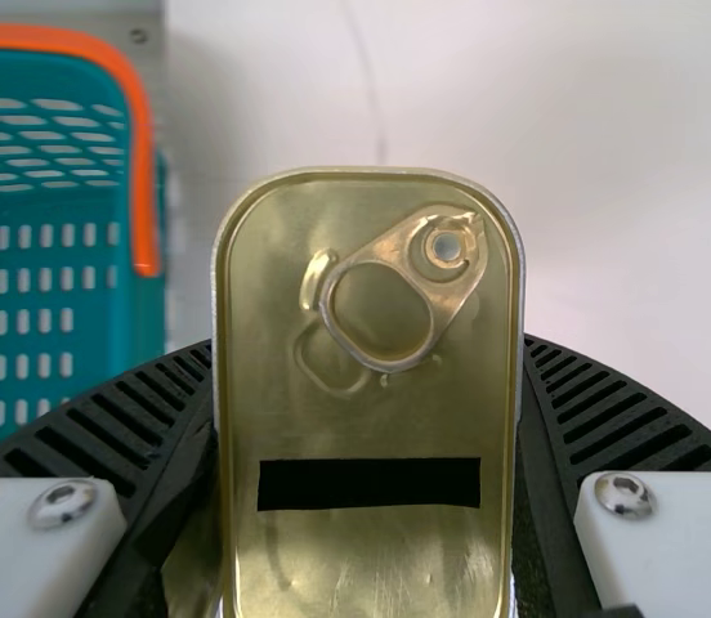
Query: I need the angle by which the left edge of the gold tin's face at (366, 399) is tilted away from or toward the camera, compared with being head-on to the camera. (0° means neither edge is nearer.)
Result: away by 1°
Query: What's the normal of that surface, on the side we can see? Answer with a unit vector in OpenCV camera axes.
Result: [-0.05, 0.06, -1.00]
